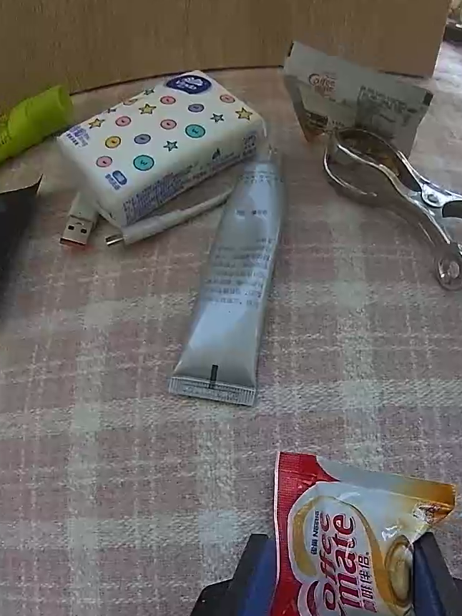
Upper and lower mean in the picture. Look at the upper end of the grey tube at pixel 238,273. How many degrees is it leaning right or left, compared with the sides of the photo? right by 13°
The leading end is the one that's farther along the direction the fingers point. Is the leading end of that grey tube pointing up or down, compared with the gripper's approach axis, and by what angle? up by 64°
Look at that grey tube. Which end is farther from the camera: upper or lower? the upper end
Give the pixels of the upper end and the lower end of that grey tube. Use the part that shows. 271,149 and 212,400
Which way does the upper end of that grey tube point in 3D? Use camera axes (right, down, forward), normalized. [0.18, -0.90, 0.40]
